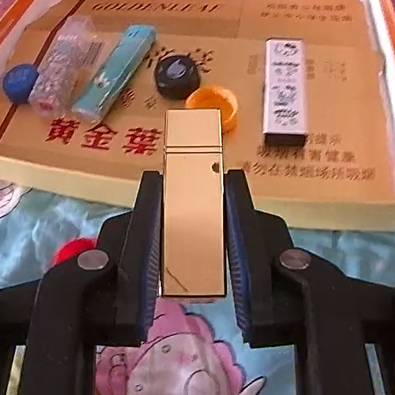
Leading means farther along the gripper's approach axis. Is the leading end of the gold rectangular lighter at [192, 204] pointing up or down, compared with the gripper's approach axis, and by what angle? up by 40 degrees
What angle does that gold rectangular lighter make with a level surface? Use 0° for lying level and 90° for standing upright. 10 degrees
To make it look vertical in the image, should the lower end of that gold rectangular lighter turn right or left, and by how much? turn it left by 1 degree
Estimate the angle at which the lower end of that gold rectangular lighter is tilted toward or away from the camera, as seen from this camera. toward the camera by 18 degrees
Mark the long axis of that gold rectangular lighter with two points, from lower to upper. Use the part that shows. [194, 298] and [191, 109]
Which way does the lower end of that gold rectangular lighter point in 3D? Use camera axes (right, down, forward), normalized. [0.02, 0.95, -0.32]
